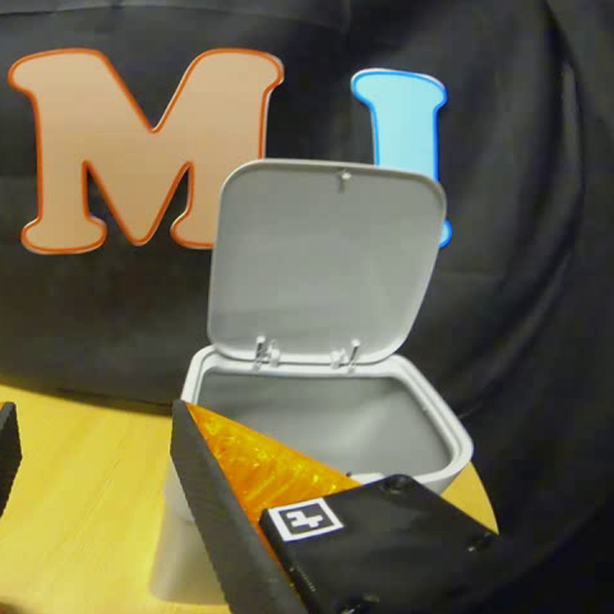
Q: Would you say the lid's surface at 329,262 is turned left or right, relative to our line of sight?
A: Right.
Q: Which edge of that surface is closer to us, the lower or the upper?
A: The upper edge.
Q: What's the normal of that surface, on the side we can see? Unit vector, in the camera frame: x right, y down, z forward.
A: [0.21, 0.55, -0.81]
